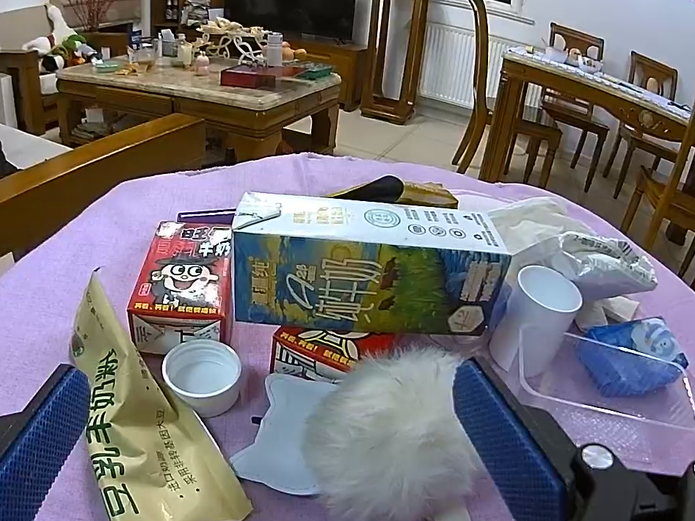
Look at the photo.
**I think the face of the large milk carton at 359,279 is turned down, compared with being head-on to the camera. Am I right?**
yes

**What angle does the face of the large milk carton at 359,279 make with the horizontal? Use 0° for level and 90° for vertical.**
82°

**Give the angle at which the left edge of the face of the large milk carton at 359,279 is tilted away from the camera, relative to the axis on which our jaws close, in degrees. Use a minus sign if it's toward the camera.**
8

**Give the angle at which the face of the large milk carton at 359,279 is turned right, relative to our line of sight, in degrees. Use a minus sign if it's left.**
3

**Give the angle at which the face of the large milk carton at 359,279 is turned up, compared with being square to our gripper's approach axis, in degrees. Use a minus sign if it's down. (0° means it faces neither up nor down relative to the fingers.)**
-10

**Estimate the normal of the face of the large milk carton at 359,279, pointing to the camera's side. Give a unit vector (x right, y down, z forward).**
[0.03, 0.45, -0.89]

